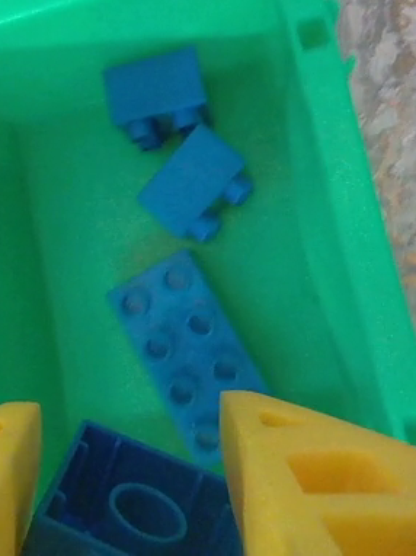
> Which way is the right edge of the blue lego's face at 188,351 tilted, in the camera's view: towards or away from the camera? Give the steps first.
Normal (right, down, forward): (-0.12, 0.06, -0.99)
Result: Towards the camera
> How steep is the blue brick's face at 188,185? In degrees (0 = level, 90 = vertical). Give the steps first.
Normal (right, down, forward): (-0.05, 0.06, -1.00)
Up: (-0.10, 0.02, -0.99)
Result: 4 deg
